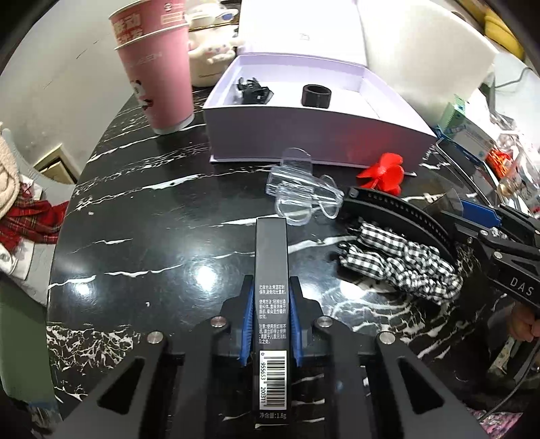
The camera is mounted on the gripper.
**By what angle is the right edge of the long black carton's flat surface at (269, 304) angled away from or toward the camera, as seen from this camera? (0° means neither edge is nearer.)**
toward by 2 deg

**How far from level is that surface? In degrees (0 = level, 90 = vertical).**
3 deg

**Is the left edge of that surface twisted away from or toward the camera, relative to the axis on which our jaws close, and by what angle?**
away by 3 deg

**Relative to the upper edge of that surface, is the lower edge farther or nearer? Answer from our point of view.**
nearer

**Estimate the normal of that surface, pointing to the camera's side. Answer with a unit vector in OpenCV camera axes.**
(-0.03, -0.55, -0.83)

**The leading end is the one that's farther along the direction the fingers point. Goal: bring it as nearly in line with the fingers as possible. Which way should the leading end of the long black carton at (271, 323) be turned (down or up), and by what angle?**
turn it down by 44 deg

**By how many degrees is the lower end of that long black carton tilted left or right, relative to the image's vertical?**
0 deg

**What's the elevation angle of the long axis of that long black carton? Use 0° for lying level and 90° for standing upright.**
0 deg

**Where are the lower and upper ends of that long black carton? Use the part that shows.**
(271, 426) and (270, 216)

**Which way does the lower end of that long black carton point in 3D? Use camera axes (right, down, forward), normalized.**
(0.00, 0.84, -0.55)

